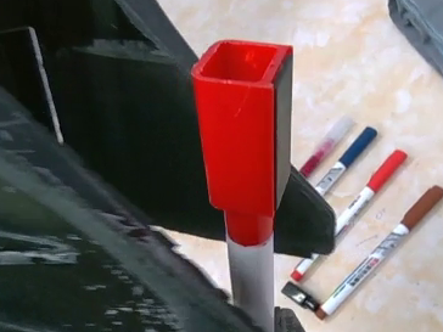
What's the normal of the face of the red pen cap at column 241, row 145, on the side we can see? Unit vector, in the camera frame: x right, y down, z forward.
[-0.15, 0.63, -0.76]
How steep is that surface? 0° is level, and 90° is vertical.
72°
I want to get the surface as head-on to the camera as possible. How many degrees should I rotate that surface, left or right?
turn it right by 9°
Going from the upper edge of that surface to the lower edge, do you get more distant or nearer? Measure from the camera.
more distant
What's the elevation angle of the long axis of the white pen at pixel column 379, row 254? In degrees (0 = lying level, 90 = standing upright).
0°
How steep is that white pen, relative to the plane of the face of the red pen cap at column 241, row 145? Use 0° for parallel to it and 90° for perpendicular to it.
36°
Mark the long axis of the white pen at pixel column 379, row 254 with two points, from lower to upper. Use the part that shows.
column 319, row 317 and column 441, row 187
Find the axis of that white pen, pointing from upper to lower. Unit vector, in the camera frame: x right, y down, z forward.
[-0.68, 0.73, -0.02]
